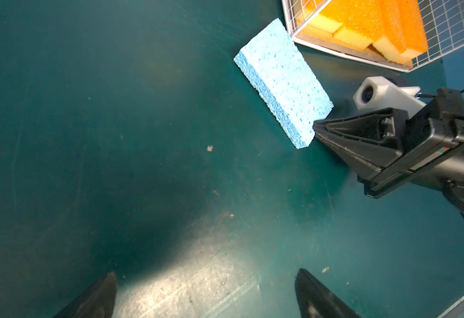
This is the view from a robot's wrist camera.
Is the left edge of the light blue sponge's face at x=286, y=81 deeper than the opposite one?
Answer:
no
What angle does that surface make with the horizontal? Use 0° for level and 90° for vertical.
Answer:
4°
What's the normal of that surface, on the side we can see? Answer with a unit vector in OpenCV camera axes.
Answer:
(0.48, -0.12, -0.87)
